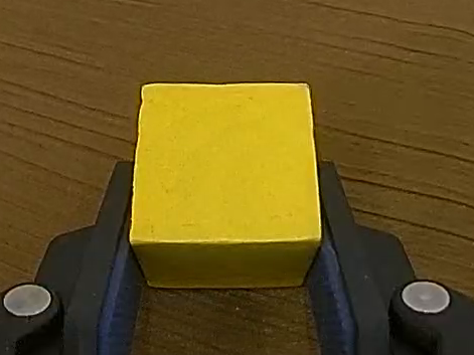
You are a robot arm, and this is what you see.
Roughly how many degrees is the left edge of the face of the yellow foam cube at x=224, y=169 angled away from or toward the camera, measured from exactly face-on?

0 degrees.

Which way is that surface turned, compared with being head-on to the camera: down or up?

Up.

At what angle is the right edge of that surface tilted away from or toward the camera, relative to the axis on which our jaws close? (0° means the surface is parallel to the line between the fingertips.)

0 degrees.

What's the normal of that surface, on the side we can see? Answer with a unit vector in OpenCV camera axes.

x=0.02, y=-0.50, z=-0.86

